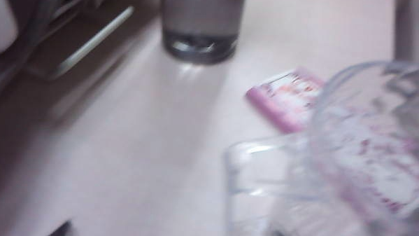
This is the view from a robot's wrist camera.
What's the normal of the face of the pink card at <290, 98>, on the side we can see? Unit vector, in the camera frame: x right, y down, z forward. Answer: x=0.09, y=-0.71, z=-0.70
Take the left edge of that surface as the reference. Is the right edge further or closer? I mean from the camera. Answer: Further.
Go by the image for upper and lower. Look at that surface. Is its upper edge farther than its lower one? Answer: Yes.
